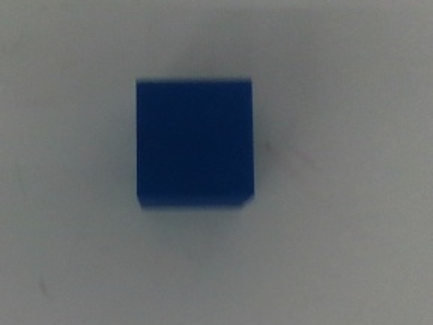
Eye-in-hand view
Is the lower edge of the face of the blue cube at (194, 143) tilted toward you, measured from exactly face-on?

yep

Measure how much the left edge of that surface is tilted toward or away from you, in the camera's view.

2° toward me

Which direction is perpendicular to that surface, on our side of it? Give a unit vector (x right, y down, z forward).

(0.07, -0.18, -0.98)

